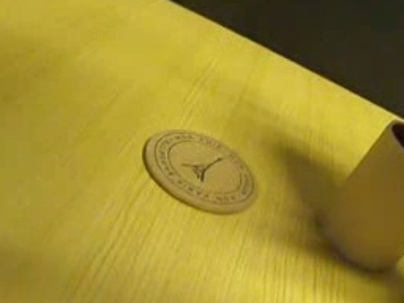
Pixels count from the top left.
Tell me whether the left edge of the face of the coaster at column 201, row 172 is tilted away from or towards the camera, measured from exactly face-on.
towards
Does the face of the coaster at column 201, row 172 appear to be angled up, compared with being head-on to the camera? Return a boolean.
true
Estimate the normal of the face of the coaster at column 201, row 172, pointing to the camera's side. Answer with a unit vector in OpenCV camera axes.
x=0.42, y=-0.72, z=-0.55
